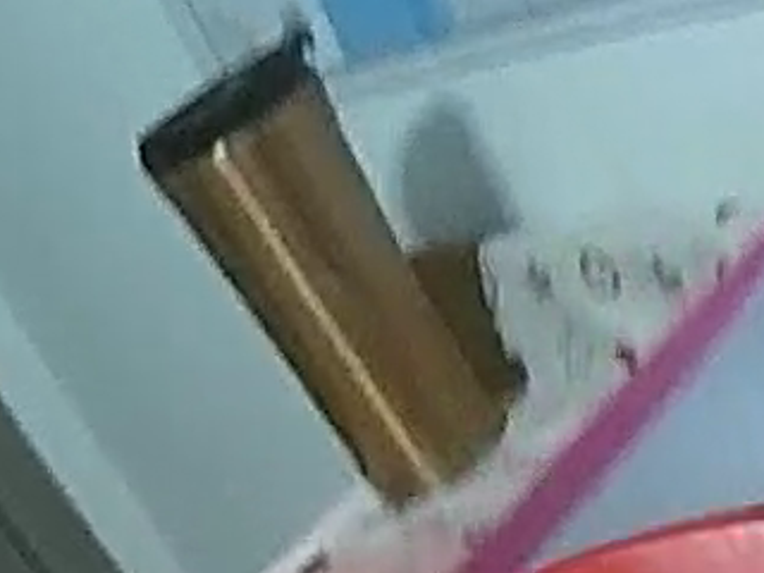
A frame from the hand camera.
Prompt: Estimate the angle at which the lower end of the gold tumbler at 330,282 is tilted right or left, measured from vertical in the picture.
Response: 31° right

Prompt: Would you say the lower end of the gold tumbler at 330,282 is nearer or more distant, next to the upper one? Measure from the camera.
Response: more distant

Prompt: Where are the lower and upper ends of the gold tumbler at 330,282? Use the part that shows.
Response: 454,480 and 214,82

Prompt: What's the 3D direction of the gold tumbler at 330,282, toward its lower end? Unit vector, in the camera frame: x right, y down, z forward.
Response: x=0.50, y=0.81, z=0.31

